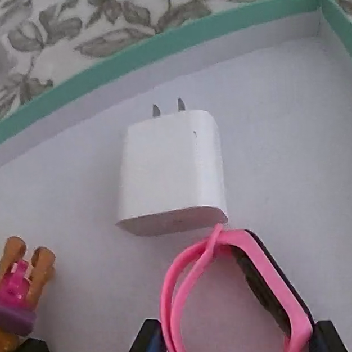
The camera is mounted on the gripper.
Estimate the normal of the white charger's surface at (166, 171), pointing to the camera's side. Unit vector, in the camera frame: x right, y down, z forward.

x=-0.33, y=-0.38, z=-0.87

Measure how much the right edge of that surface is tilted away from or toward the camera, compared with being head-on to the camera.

23° toward

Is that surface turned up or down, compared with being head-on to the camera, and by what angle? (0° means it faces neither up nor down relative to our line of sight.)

25° up

